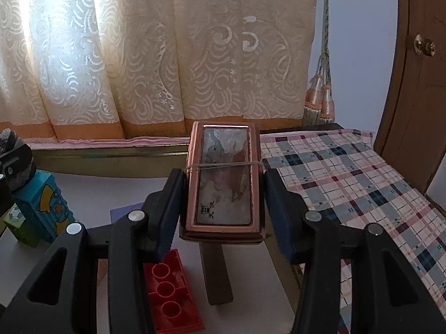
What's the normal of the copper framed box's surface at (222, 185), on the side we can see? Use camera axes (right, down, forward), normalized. [0.02, -0.47, -0.88]
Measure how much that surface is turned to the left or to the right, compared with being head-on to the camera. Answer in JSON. {"direction": "right", "degrees": 1}
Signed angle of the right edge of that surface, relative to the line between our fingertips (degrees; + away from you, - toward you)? 1
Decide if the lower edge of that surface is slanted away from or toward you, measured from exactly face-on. Toward.
